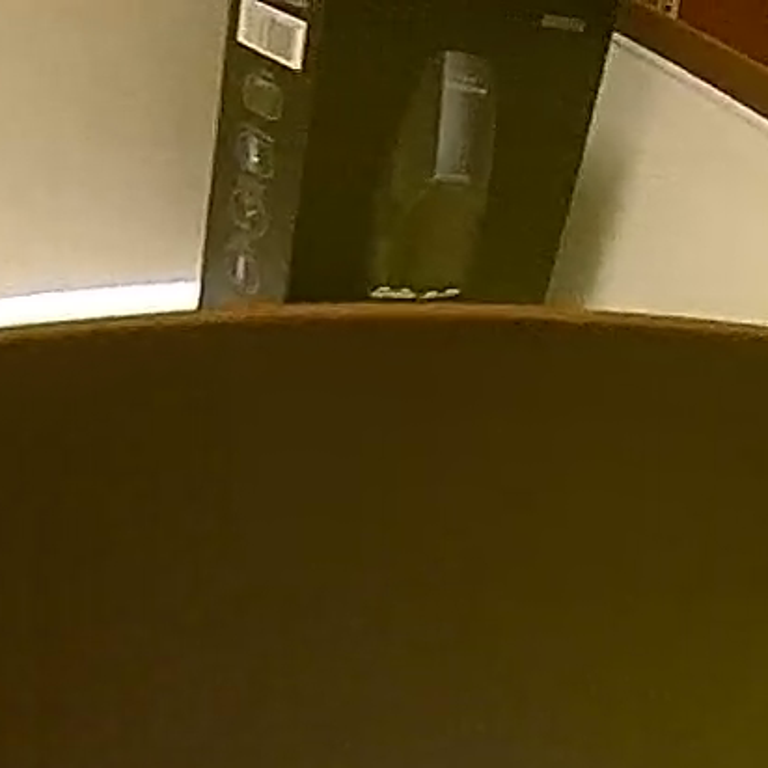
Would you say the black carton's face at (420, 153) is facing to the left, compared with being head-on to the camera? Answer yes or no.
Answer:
no
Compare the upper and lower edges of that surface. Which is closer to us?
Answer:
the upper edge
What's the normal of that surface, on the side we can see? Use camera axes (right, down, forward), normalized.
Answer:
x=0.42, y=0.51, z=-0.75
